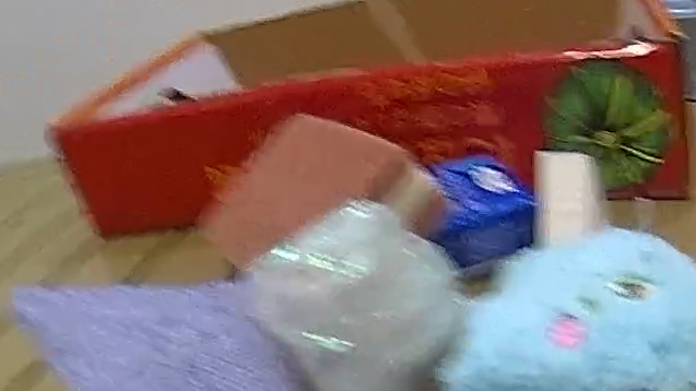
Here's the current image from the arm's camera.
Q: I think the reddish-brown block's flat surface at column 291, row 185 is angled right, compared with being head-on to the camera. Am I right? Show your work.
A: Normal (right, down, forward): (-0.64, -0.62, -0.46)
Result: no
